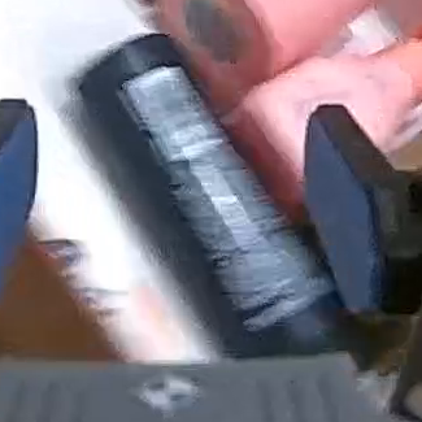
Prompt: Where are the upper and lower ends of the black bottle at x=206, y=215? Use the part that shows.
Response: x=101, y=55 and x=314, y=371

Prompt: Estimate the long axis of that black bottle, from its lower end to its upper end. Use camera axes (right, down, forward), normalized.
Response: x=-0.55, y=-0.83, z=0.12

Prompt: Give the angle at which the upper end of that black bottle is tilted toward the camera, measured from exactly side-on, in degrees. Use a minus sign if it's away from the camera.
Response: -7

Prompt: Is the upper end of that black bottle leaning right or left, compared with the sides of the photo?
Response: Left.

